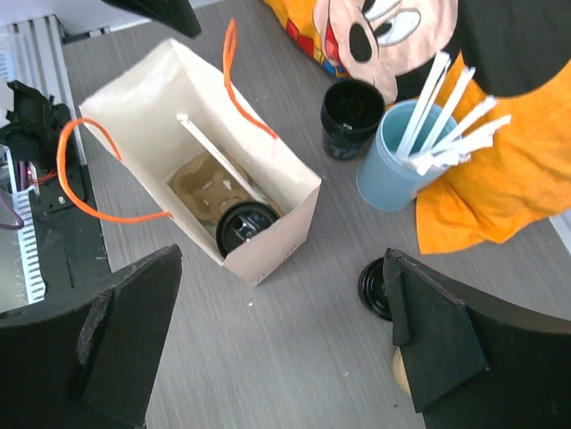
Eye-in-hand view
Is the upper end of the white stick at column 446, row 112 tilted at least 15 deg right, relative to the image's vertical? yes
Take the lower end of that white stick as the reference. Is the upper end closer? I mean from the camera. yes
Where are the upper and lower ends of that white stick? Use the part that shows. column 472, row 67 and column 423, row 152
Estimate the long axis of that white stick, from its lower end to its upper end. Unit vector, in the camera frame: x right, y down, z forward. [0.16, -0.65, -0.74]
